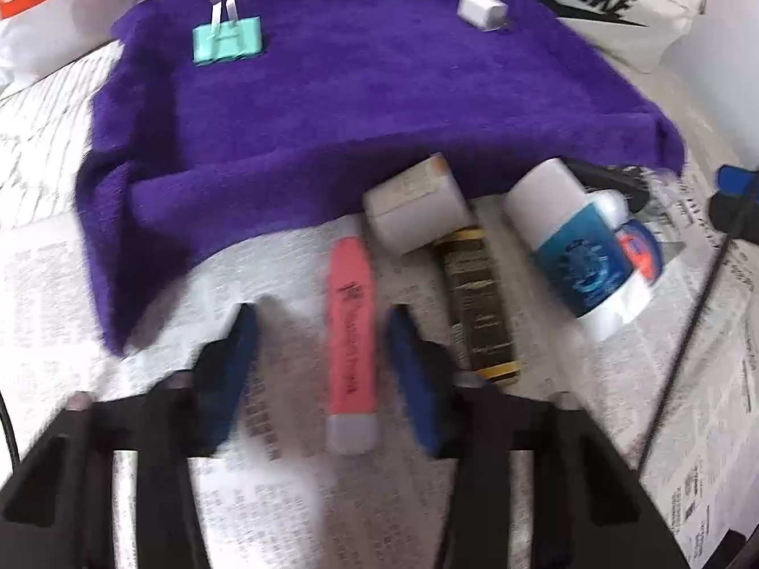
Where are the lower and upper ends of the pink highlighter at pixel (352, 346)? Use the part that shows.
(350, 455) and (352, 236)
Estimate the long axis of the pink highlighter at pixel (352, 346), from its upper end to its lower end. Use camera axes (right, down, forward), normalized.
[0.03, 0.96, -0.29]
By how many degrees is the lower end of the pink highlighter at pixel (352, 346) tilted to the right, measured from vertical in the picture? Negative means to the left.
-1
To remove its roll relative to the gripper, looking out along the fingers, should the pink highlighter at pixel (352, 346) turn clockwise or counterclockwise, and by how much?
turn it 2° CCW
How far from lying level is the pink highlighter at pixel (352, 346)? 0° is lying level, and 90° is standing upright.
3°
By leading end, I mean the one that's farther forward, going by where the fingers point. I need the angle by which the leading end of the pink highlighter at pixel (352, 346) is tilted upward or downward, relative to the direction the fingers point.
48° up
